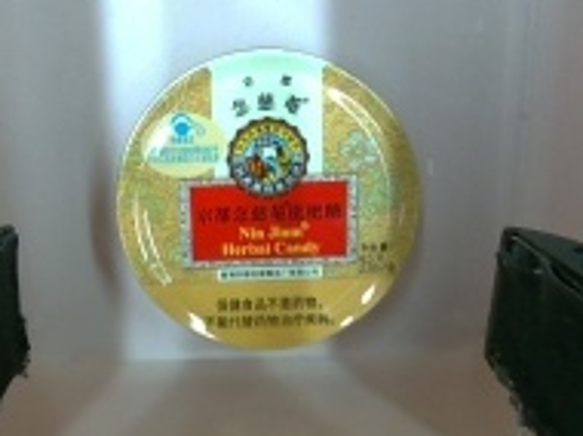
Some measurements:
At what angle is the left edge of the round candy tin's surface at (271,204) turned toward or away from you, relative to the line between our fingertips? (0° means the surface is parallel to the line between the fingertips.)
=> 0°.
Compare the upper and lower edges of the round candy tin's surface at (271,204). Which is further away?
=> Lower.
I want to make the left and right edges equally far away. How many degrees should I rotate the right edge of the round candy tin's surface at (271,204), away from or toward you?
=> Turn it toward me by 6°.
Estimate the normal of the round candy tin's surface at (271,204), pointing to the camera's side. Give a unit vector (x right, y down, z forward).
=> [0.14, 0.20, -0.97]
